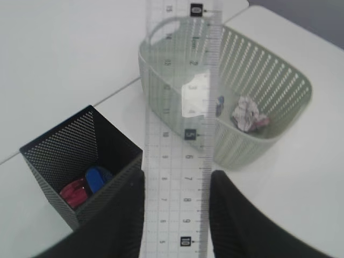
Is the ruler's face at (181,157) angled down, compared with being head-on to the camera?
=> yes
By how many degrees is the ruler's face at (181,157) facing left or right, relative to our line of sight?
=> 4° right
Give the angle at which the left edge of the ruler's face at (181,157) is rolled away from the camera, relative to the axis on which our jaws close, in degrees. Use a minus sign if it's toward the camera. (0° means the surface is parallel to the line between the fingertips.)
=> -2
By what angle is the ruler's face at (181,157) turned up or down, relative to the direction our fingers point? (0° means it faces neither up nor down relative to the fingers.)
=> 11° up
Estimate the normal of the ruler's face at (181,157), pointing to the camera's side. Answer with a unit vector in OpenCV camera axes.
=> (0.03, 0.20, -0.98)
